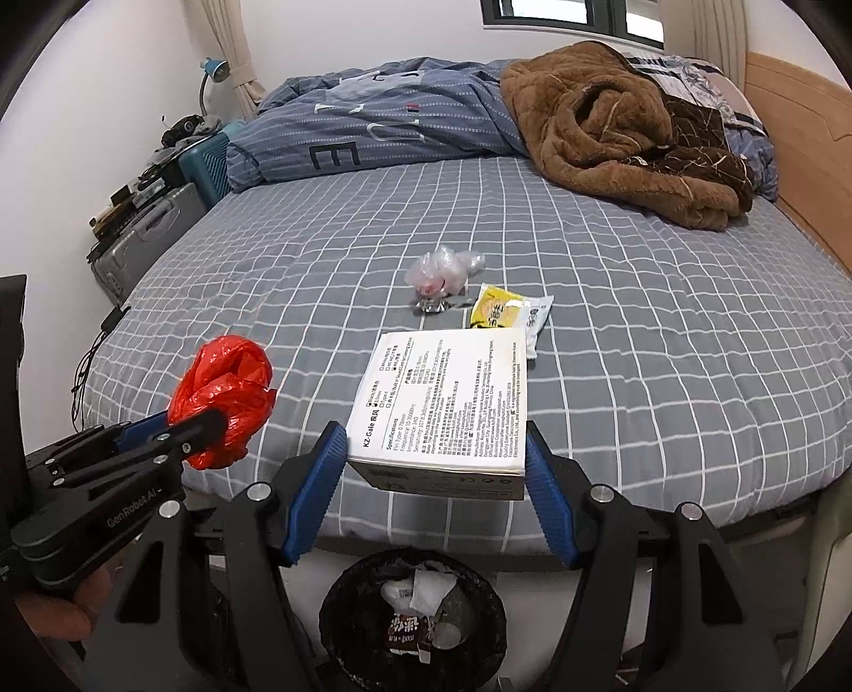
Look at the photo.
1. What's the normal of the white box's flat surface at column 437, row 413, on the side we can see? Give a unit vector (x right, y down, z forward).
[-0.19, -0.65, -0.74]
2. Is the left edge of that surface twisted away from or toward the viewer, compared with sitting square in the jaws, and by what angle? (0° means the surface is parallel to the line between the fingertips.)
10° away from the viewer
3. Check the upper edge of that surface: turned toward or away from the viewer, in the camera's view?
away from the viewer
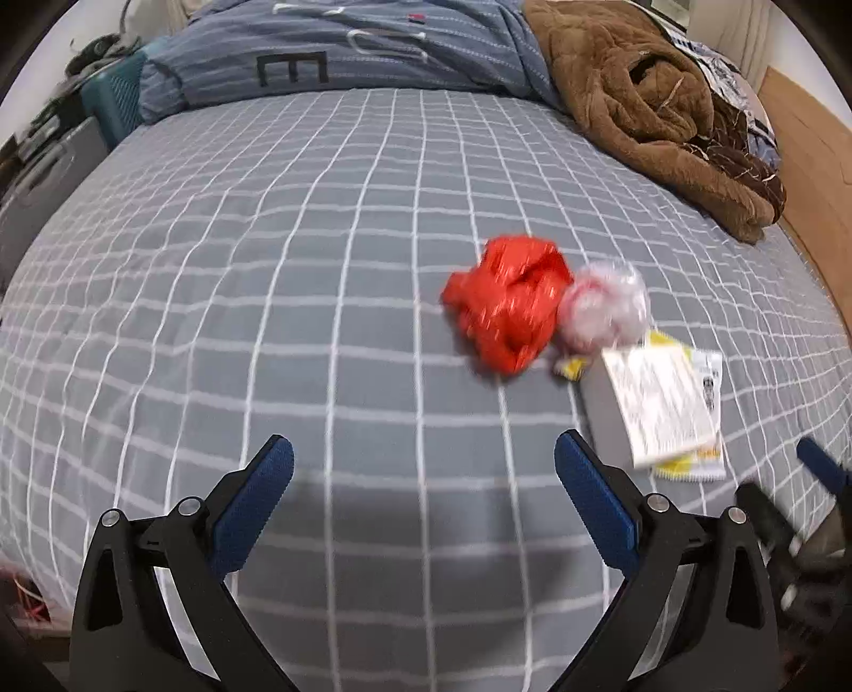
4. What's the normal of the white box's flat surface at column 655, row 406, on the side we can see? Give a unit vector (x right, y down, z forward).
[-0.03, -0.56, -0.83]
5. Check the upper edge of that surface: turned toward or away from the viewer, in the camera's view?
away from the viewer
